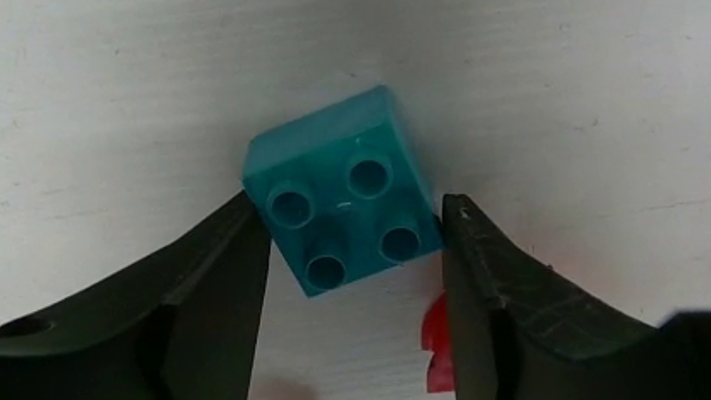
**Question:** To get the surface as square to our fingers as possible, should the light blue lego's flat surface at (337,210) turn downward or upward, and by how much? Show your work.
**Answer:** Normal (right, down, forward): (-0.03, 0.45, -0.89)
Fingers: (0.03, -0.83, 0.55)
Result: turn it down by 29°

